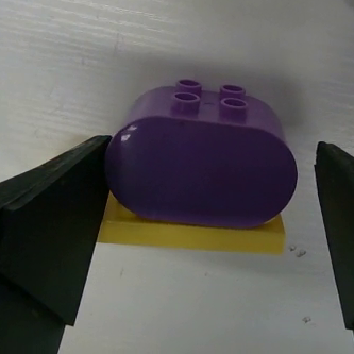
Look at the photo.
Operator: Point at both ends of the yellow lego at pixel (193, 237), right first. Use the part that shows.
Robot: (284, 244) and (99, 228)
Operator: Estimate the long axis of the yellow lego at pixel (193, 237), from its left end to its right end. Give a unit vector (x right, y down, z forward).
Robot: [0.98, 0.12, 0.13]
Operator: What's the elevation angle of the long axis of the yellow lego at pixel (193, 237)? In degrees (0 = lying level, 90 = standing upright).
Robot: 8°
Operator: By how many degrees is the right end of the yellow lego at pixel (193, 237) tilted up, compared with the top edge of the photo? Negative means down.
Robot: -5
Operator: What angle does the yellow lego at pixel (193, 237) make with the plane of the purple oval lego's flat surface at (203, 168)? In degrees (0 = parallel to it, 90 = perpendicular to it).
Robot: 5°
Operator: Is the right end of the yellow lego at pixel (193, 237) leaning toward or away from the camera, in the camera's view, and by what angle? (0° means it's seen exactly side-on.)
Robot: away from the camera by 11°
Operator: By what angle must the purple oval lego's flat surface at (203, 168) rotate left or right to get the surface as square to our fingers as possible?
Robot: turn it left by 7°
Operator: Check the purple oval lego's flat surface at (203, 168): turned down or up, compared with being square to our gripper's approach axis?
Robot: up
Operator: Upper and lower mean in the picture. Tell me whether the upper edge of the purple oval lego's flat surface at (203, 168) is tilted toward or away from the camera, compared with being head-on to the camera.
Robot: toward the camera
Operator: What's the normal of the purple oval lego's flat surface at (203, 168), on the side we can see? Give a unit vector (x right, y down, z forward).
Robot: [-0.02, 0.42, -0.91]
